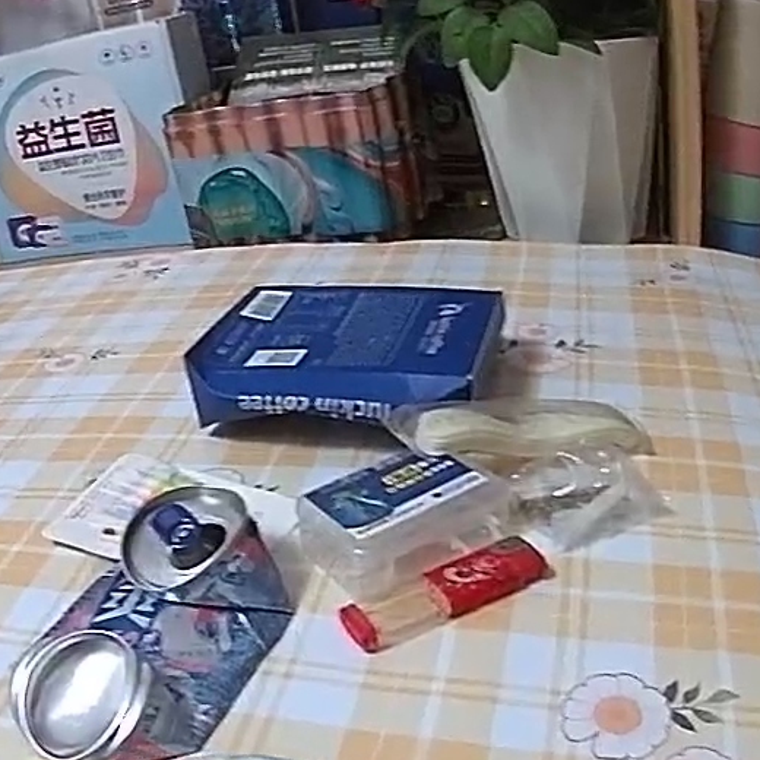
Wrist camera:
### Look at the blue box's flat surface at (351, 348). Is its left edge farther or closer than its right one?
farther

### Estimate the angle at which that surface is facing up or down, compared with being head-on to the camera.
65 degrees up

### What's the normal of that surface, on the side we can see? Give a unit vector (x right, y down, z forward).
x=-0.12, y=-0.88, z=-0.45

